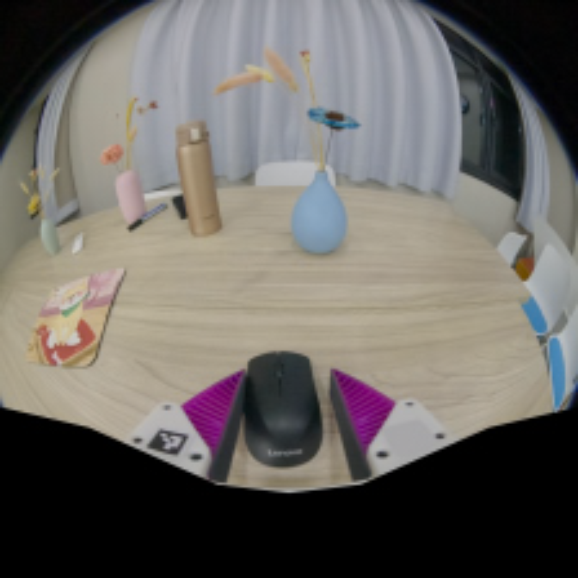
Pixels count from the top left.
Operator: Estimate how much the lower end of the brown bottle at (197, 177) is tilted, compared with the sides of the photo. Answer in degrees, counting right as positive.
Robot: 9
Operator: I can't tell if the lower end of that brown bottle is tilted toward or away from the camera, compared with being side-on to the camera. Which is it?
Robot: Away.
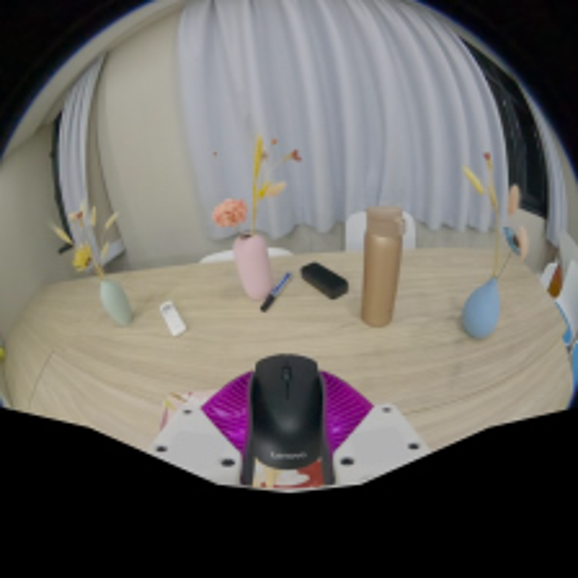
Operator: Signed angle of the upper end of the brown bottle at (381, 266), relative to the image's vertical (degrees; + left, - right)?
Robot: -6
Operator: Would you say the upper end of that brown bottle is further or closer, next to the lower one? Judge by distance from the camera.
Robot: Closer.
